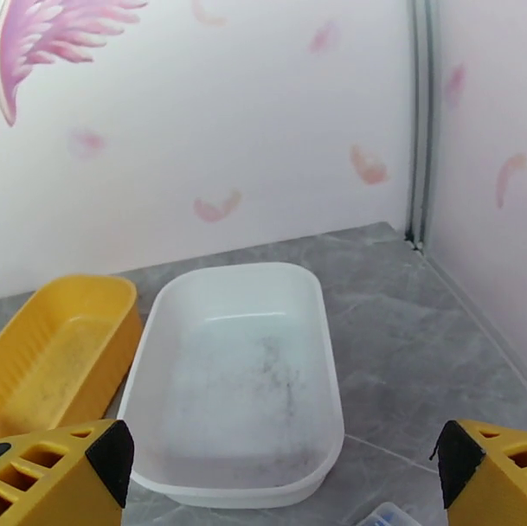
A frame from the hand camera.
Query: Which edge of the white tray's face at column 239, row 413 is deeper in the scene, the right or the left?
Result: the left edge
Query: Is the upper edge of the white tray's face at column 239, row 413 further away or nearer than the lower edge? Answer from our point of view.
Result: further away
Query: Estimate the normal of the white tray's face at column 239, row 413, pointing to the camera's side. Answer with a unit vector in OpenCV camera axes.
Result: [-0.11, -0.82, -0.57]
